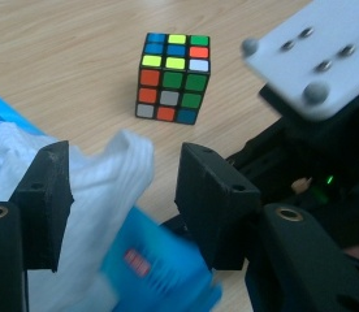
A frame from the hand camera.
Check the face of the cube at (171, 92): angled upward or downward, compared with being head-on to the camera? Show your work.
Normal (right, down, forward): x=-0.05, y=0.76, z=-0.65
Result: Down
